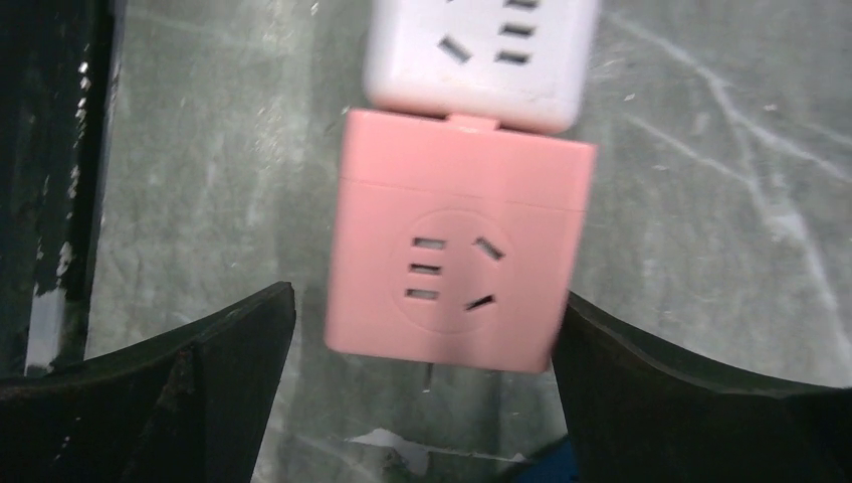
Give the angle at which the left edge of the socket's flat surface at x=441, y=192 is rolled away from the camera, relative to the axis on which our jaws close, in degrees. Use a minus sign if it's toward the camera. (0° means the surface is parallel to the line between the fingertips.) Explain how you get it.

Normal (right, down, forward): x=0.03, y=0.20, z=-0.98
Line between the fingertips: x=1.00, y=0.00, z=-0.02
Result: -3

